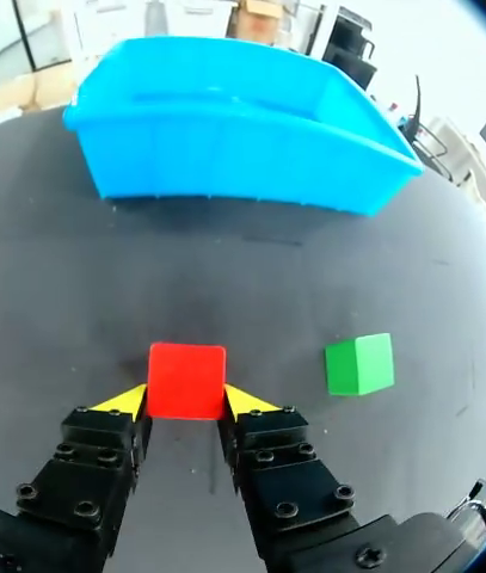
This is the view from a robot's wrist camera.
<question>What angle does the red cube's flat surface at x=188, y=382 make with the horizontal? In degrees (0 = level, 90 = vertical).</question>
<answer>9°</answer>
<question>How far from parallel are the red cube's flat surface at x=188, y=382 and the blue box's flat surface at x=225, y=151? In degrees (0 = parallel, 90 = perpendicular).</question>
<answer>84°</answer>
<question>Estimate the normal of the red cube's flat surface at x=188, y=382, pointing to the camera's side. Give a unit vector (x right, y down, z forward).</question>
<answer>[0.21, -0.19, -0.96]</answer>
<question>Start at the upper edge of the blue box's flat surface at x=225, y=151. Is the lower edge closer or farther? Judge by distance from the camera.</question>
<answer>farther</answer>
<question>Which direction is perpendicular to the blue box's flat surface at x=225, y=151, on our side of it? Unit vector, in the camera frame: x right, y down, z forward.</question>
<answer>[0.07, 0.95, -0.29]</answer>
